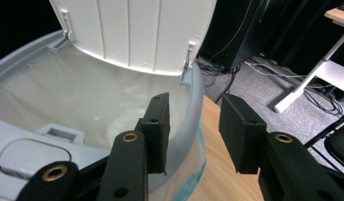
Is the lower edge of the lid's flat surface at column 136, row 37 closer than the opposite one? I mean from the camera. no
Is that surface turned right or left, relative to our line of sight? left
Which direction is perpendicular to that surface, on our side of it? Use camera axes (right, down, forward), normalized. [-0.23, 0.69, -0.69]
